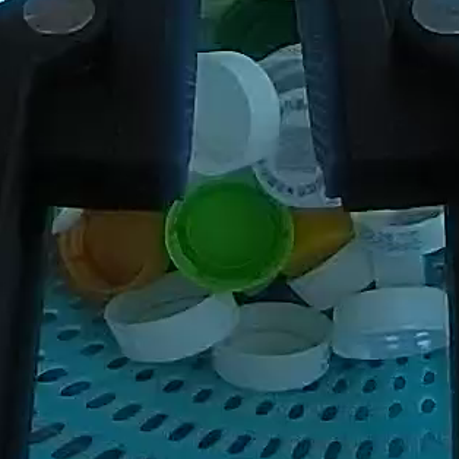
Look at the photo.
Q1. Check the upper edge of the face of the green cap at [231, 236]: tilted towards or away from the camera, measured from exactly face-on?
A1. towards the camera

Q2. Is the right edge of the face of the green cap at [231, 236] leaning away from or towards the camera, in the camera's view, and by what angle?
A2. 3° towards the camera

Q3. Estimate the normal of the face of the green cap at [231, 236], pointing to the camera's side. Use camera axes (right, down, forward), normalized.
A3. [-0.05, 0.14, -0.99]

